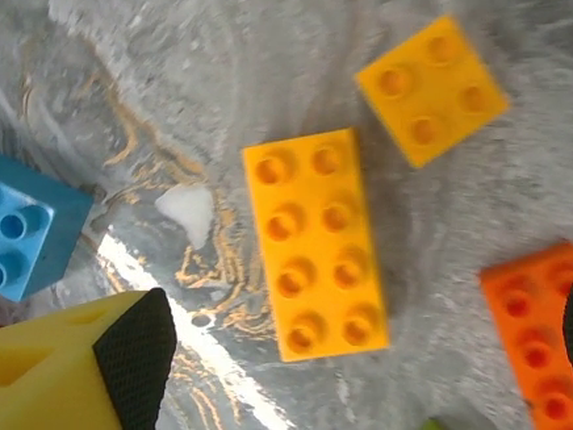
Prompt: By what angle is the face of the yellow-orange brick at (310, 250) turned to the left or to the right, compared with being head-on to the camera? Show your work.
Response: Normal (right, down, forward): x=-0.19, y=0.22, z=-0.96
Result: 9 degrees left

